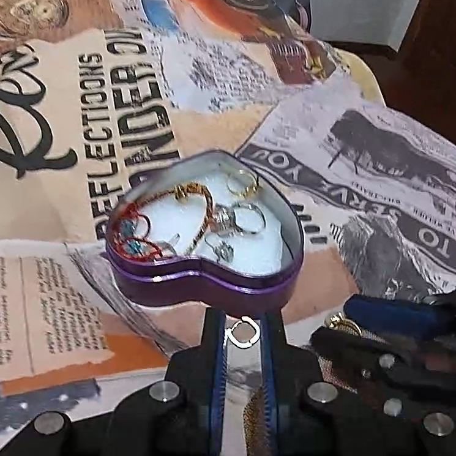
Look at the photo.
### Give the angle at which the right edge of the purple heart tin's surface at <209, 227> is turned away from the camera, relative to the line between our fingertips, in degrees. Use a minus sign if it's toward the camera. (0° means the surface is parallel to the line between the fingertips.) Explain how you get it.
Normal (right, down, forward): (0.01, -0.68, -0.73)
Line between the fingertips: (1.00, 0.01, -0.04)
Result: 2

